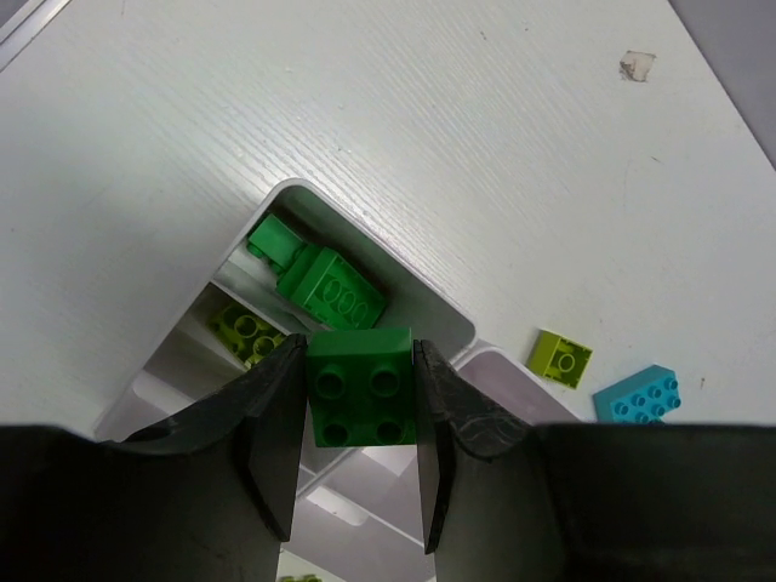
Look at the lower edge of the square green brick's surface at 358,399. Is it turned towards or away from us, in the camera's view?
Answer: away from us
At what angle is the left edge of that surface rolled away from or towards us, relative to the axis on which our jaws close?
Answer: 2° away from us
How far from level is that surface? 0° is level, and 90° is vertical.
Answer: 22°
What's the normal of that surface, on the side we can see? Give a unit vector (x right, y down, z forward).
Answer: [-0.03, 0.34, -0.94]
